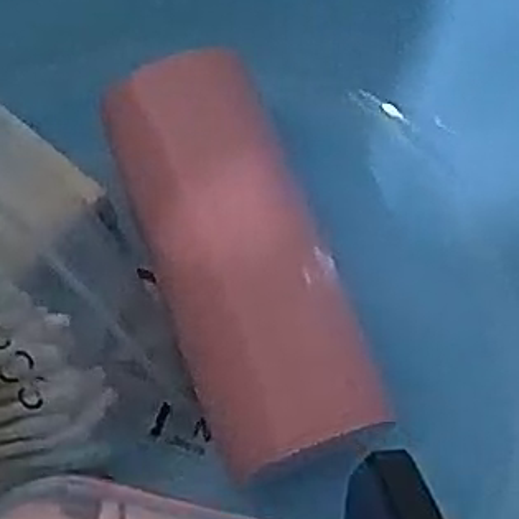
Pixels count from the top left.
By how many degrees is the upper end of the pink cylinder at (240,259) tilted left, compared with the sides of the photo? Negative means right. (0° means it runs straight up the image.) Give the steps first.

Ends: upper (173,54); lower (304,463)
Result: 18

